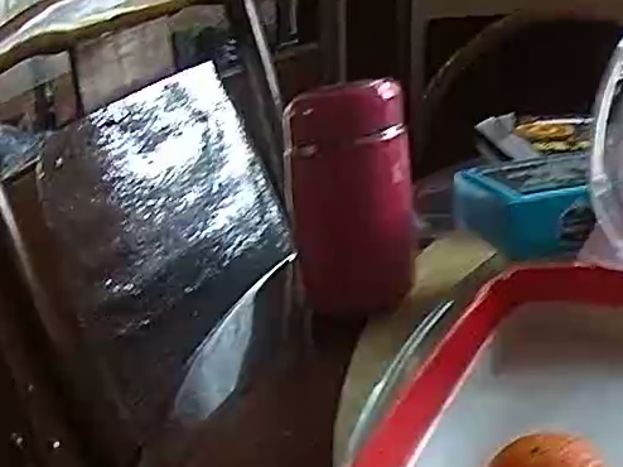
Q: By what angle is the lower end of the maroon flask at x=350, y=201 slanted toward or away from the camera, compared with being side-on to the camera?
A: away from the camera by 11 degrees
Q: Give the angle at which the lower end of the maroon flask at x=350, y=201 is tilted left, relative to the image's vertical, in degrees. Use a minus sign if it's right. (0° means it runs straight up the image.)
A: -4
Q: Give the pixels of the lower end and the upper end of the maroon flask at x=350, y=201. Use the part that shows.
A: x=362, y=320 and x=344, y=82
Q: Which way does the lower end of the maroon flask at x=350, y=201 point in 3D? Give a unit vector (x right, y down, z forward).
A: x=0.17, y=0.96, z=0.22
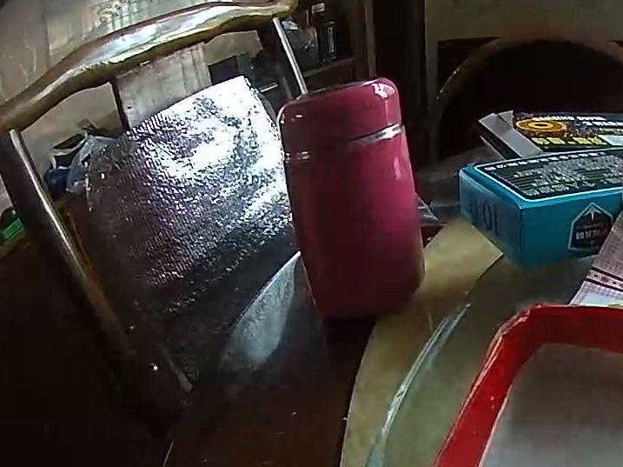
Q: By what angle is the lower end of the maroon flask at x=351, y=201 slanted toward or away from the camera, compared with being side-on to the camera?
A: away from the camera by 14 degrees
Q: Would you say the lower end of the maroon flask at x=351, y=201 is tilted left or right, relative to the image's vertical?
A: right
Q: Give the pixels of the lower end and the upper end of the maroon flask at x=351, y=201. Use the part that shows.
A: x=372, y=319 and x=338, y=85
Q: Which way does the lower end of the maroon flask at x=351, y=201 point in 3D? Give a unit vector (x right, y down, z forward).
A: x=0.24, y=0.93, z=0.27
